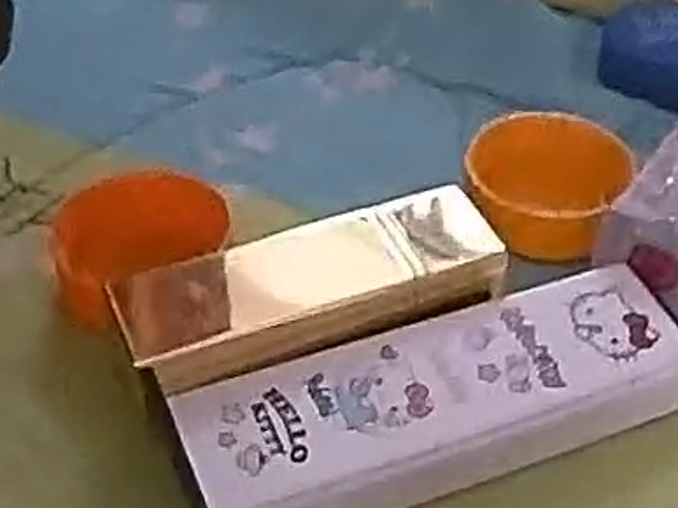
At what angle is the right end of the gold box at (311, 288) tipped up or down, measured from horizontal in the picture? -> Up by 19 degrees.
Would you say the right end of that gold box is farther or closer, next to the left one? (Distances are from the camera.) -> Farther.
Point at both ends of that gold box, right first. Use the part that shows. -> (498, 225) and (124, 352)
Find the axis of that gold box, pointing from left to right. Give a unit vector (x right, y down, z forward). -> (0.90, -0.30, 0.30)
